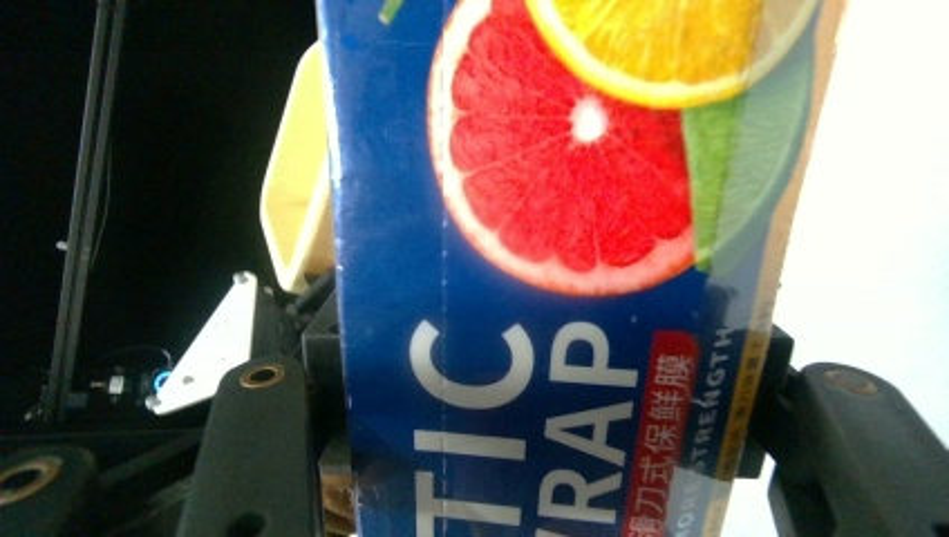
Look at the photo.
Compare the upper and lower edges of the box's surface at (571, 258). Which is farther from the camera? Lower.
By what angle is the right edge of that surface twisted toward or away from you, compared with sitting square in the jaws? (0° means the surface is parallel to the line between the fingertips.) Toward by 6°.
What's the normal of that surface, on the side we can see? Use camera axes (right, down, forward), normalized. x=-0.09, y=0.30, z=-0.95
